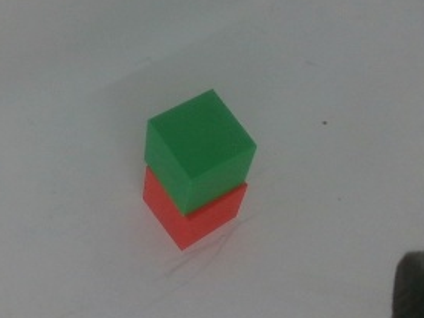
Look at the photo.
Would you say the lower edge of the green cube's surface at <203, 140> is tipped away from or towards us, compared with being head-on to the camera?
Towards us
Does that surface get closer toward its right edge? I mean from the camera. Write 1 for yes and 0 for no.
0
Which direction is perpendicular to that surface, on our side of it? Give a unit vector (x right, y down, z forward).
(0.14, -0.45, -0.88)
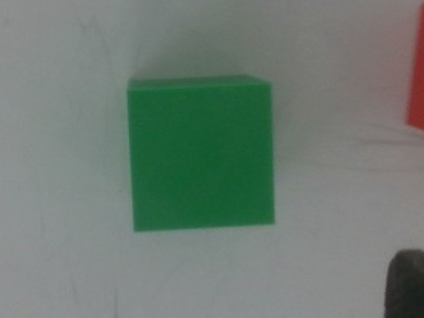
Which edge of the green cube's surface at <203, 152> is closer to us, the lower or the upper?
The upper edge
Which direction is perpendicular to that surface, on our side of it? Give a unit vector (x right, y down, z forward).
(0.09, 0.18, -0.98)
